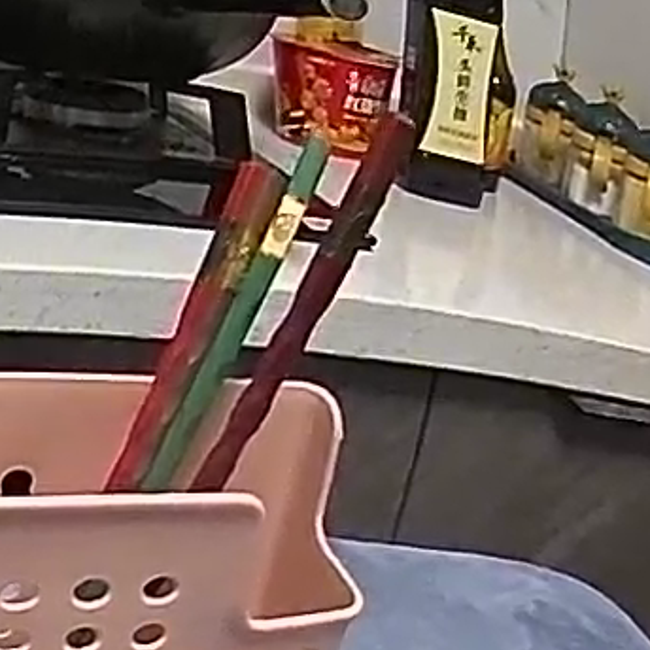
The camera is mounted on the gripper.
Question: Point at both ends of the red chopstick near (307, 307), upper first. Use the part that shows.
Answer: (404, 116) and (200, 496)

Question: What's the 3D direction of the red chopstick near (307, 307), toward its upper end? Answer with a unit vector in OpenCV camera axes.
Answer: (0.52, -0.84, -0.14)

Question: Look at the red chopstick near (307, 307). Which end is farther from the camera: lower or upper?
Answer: lower

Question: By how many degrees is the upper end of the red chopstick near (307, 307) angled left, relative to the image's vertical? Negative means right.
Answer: -28

